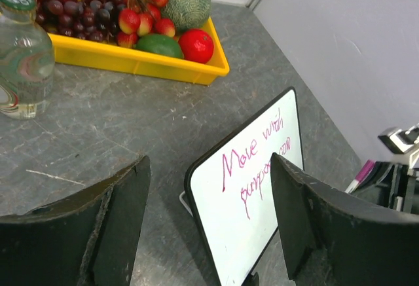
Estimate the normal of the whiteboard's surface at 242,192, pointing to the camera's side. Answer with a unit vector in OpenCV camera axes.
[0.77, 0.09, -0.63]
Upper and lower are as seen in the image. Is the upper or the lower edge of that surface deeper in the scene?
Lower.
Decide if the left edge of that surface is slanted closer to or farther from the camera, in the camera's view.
Closer.
